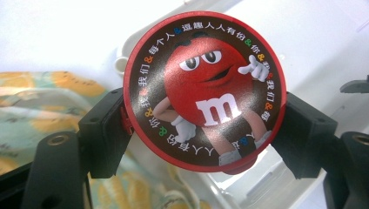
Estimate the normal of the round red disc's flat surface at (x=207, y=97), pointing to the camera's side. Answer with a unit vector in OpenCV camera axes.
[0.11, -0.16, -0.98]

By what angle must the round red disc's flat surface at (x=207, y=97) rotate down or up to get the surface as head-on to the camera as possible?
Turn it 12° down

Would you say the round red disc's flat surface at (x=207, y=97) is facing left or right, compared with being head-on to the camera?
Right

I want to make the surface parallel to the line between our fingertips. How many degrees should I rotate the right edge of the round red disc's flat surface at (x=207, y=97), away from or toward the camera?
Turn it 7° toward the camera

